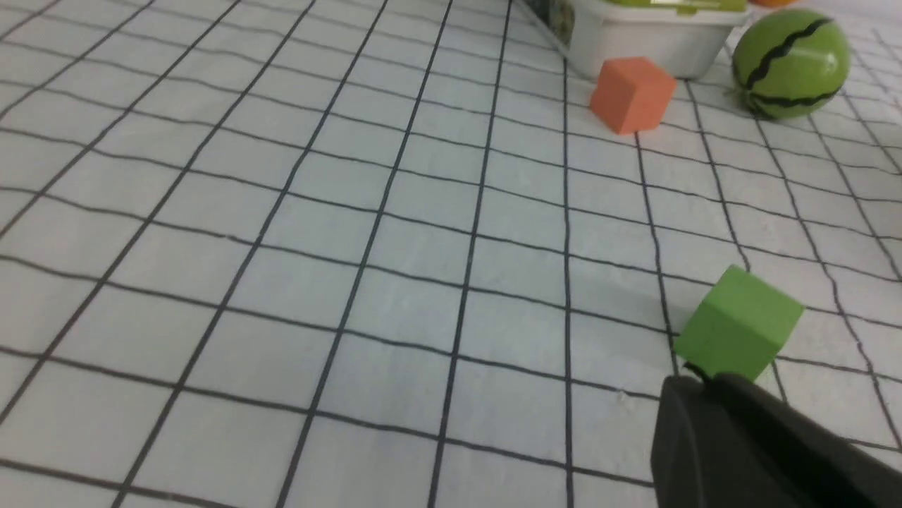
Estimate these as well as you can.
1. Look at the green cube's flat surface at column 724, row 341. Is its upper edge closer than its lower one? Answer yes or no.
Yes
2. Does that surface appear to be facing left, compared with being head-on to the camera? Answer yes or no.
Yes
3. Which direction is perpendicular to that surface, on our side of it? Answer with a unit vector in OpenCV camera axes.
[-0.63, 0.43, -0.65]
